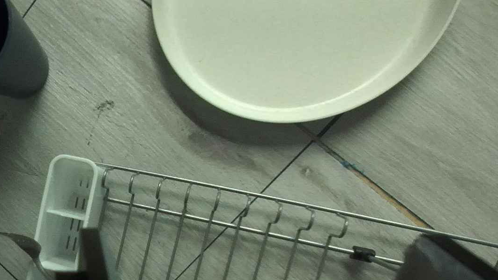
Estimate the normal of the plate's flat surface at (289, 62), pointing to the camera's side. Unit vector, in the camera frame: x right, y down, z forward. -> (0.08, -0.12, -0.99)
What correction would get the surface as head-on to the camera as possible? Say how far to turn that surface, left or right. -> turn it left by 8°
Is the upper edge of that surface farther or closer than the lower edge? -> farther
